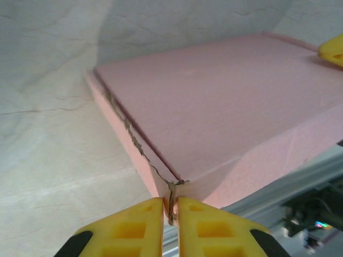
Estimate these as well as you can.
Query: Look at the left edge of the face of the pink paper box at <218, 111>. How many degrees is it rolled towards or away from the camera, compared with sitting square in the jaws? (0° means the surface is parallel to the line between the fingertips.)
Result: Towards by 1 degree.
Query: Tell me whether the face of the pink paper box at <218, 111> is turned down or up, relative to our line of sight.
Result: Up.
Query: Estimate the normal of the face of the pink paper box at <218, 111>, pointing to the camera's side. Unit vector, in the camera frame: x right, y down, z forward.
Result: [0.01, -0.76, -0.65]
